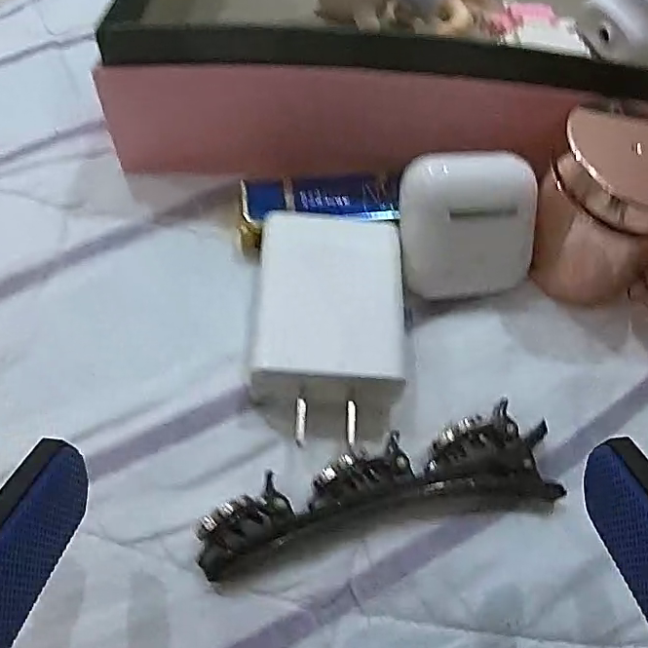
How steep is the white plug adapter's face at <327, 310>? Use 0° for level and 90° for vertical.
3°
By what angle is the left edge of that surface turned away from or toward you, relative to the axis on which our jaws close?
4° toward
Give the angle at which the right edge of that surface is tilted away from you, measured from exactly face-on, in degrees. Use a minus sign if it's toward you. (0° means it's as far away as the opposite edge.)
5
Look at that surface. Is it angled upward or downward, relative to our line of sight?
Up
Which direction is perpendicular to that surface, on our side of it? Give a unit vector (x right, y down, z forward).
[0.08, -0.49, -0.87]
